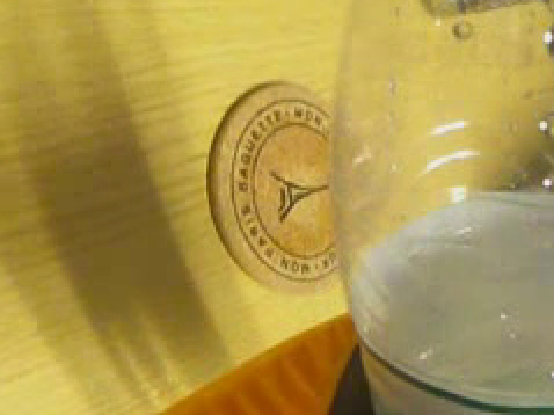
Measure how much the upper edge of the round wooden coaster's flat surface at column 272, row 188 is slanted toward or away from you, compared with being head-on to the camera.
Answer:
Away by 8 degrees.
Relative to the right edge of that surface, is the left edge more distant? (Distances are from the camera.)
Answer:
No.
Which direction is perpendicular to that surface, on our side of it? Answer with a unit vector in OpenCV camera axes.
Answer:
[0.64, -0.09, -0.76]
